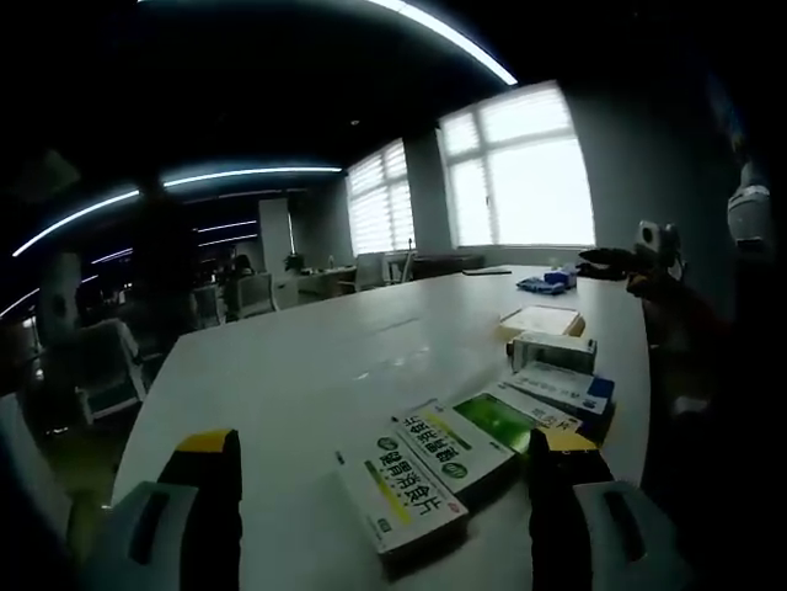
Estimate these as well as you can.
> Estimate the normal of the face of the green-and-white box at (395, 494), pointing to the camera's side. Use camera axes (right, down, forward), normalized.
x=-0.10, y=-0.98, z=-0.16
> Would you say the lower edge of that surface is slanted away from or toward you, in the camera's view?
Toward.
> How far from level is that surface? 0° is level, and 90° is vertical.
1°.
